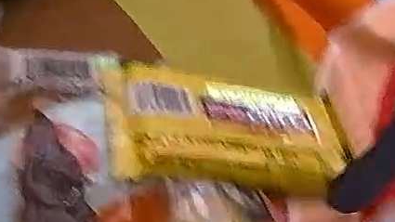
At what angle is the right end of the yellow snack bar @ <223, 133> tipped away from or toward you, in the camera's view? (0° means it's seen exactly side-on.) 26° away
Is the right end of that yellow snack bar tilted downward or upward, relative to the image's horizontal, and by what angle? 9° down
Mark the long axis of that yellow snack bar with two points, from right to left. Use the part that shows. <348, 154> and <98, 116>
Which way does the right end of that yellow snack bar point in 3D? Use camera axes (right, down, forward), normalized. x=0.91, y=0.14, z=0.38
